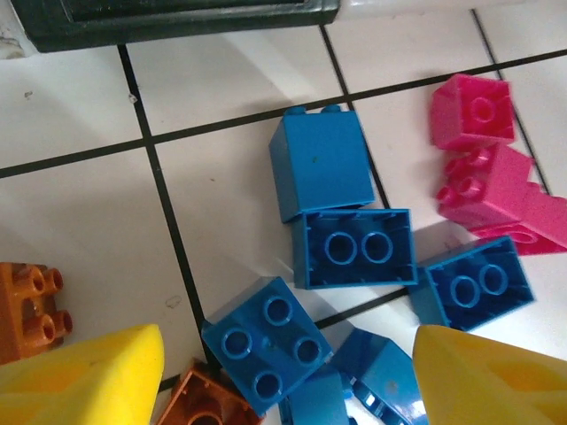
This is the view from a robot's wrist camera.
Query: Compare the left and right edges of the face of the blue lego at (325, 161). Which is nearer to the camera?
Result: the left edge
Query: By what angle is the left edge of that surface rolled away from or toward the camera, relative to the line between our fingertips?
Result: toward the camera by 12 degrees
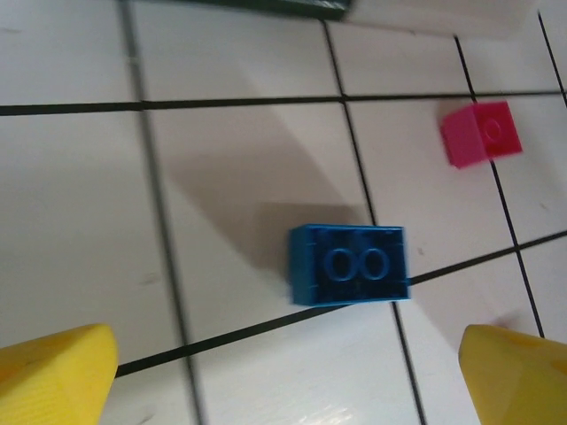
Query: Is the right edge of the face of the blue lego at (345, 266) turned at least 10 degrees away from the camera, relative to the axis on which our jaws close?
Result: yes
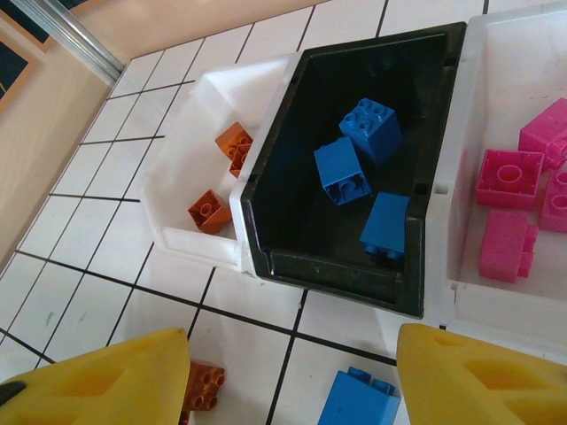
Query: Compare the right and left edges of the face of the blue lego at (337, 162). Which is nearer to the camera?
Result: the right edge
